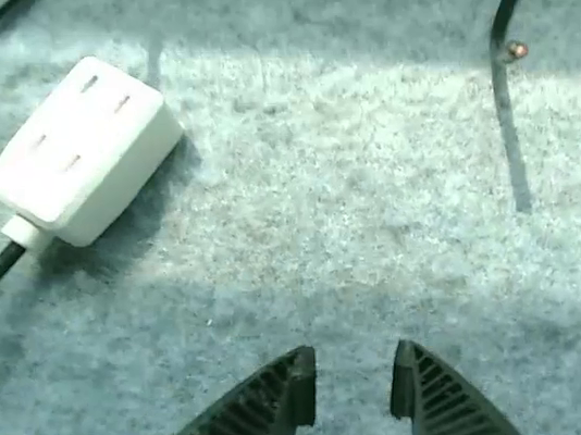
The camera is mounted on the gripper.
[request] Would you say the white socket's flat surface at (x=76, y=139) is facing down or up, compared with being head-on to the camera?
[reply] Up
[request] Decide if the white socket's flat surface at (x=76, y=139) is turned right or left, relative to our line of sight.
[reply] Left
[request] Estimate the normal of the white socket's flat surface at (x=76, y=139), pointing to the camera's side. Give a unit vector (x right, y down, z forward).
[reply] x=-0.13, y=-0.34, z=-0.93
